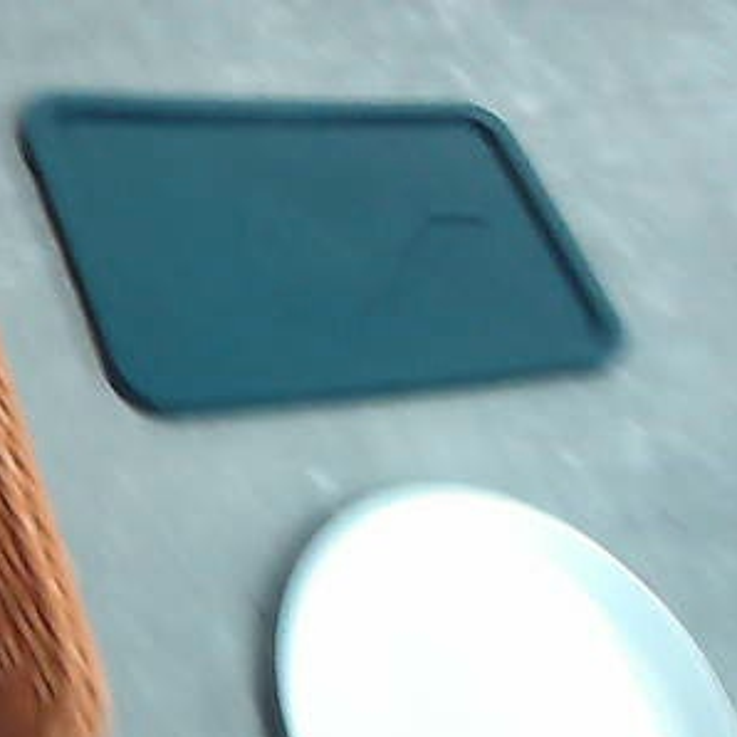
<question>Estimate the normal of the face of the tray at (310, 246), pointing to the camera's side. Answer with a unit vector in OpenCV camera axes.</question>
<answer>x=0.47, y=-0.60, z=-0.64</answer>
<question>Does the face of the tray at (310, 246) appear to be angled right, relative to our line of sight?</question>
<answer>yes</answer>
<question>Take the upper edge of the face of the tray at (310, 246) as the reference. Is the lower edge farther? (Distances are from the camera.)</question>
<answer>no</answer>
